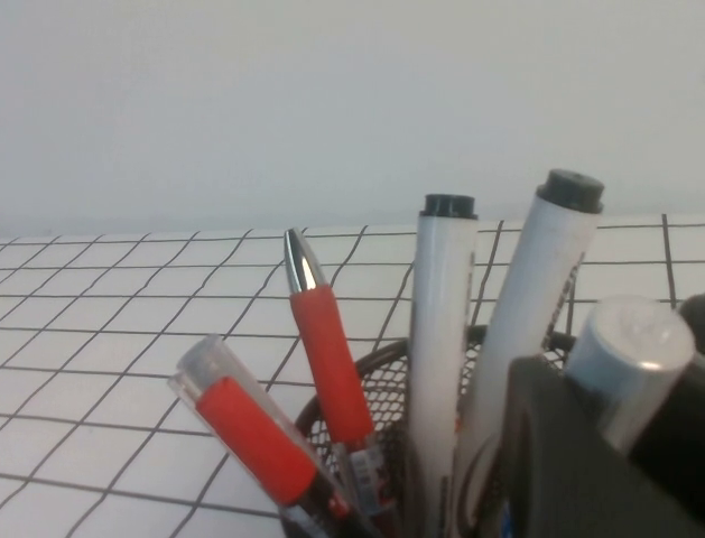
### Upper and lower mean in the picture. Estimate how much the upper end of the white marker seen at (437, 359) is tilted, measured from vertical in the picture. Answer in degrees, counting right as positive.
3

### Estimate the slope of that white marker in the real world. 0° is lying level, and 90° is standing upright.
62°

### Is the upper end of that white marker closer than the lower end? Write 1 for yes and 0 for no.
1

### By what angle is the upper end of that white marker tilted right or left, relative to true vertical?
right by 14°

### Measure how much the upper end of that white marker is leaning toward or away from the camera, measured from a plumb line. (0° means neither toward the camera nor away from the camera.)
away from the camera by 26°

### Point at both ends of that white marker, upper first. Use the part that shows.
(446, 194) and (429, 536)

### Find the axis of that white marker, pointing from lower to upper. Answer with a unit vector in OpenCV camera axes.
(0.04, -1.00, -0.09)

